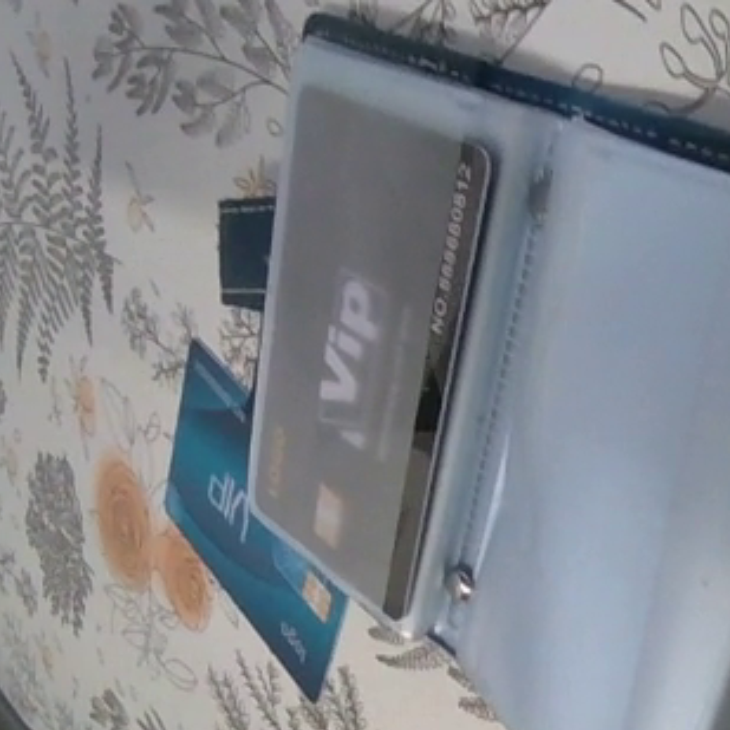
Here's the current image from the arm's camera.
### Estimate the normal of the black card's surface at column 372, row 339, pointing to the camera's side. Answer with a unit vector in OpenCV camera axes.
(-0.81, 0.04, -0.58)

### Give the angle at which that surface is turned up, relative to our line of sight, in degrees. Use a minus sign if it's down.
-2

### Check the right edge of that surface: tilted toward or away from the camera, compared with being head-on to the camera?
Toward the camera

